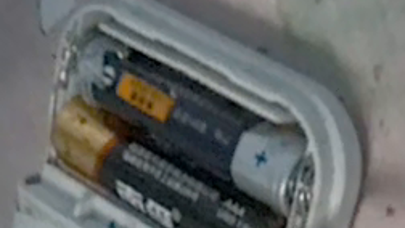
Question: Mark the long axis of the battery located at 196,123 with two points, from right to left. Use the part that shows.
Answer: 308,186 and 80,57

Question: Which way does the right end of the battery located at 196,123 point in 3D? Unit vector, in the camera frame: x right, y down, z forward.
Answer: [0.71, 0.36, -0.60]

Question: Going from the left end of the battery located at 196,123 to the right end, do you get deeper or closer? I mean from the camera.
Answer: closer

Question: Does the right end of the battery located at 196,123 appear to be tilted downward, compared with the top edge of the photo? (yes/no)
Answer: yes

